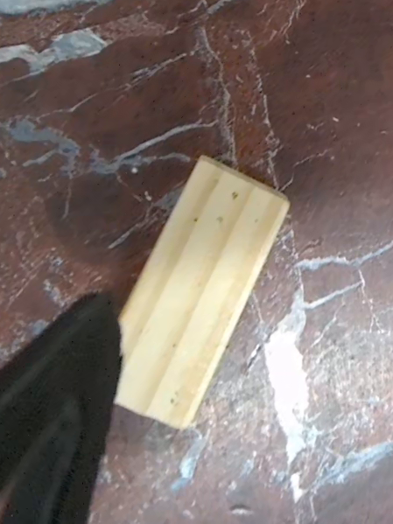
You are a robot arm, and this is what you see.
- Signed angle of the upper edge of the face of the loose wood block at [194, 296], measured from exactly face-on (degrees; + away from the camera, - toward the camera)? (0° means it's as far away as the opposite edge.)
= -17
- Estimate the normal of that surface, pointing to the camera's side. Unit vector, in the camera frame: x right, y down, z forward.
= x=-0.01, y=0.24, z=-0.97
